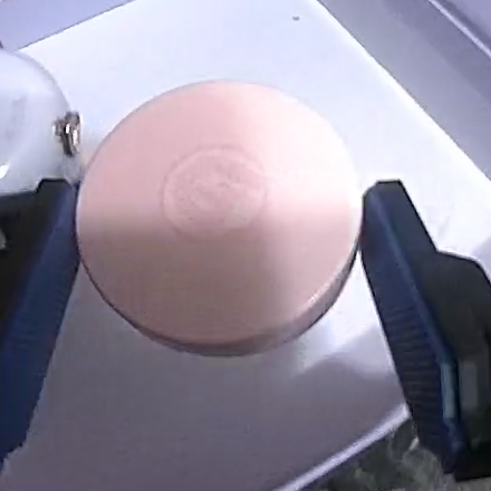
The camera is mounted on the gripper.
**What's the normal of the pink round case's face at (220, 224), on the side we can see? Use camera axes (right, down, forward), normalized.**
x=-0.10, y=-0.30, z=-0.95

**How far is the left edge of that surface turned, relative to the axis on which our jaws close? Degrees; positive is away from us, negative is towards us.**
8

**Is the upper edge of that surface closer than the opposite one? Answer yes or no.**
No.

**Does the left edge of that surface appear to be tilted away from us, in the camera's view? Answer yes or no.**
Yes.

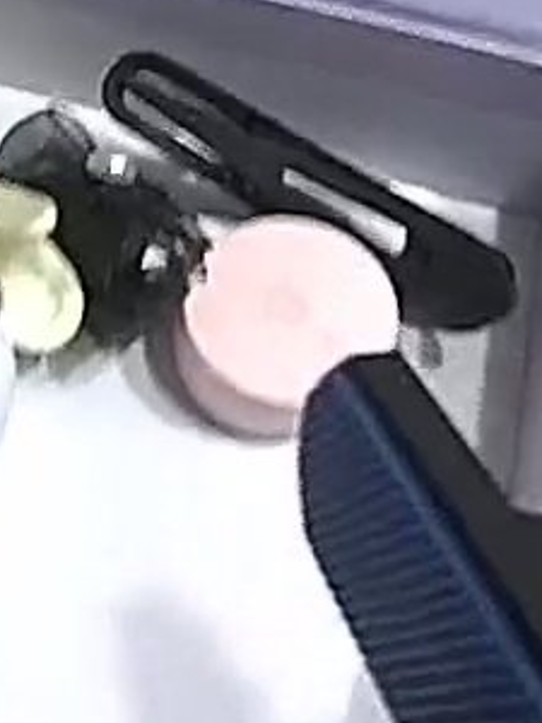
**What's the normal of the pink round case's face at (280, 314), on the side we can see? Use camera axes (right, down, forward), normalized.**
x=0.21, y=-0.47, z=-0.86

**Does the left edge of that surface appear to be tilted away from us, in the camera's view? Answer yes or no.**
No.

